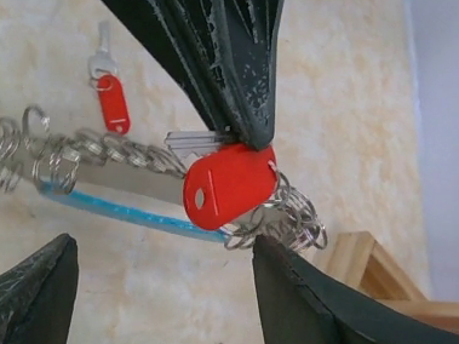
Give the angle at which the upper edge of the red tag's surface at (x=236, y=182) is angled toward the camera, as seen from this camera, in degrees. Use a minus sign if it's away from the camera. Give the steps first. Normal (right, down, forward): (0.76, -0.12, -0.64)
Result: -9
